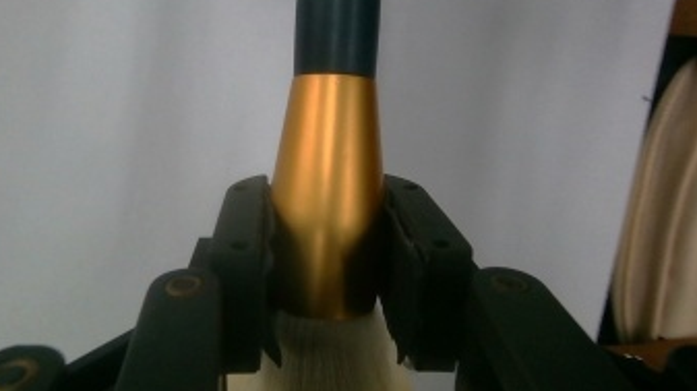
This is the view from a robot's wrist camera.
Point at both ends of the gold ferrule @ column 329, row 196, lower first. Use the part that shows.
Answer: column 321, row 318 and column 336, row 76
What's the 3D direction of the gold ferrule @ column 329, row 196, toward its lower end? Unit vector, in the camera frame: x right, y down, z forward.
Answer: [-0.07, 0.98, 0.16]
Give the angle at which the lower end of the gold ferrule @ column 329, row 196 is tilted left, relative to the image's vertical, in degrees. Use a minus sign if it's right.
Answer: 3
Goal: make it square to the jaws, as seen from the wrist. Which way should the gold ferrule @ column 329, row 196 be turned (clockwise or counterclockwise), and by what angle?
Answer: turn it 3° counterclockwise
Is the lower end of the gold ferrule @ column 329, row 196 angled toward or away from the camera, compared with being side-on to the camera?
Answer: away
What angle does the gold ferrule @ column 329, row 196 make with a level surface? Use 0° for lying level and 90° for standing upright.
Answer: 11°
